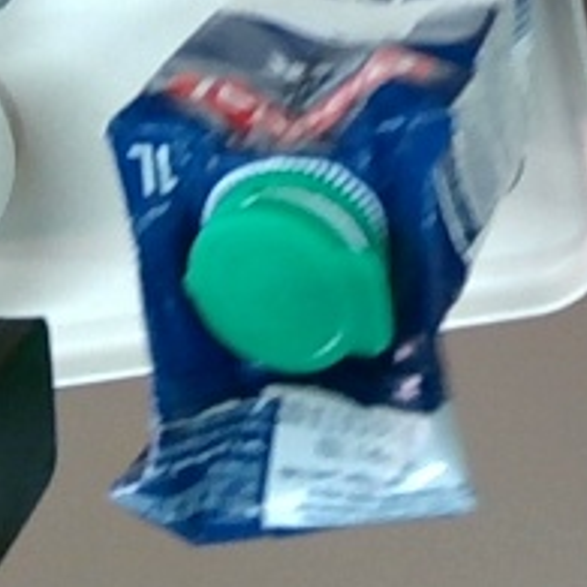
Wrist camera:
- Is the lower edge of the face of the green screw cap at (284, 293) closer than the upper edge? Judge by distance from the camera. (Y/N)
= N
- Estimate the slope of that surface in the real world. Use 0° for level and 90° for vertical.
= 4 degrees.
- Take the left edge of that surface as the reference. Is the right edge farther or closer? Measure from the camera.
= Closer.
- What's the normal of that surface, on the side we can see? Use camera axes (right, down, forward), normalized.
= (-0.28, 0.49, -0.83)
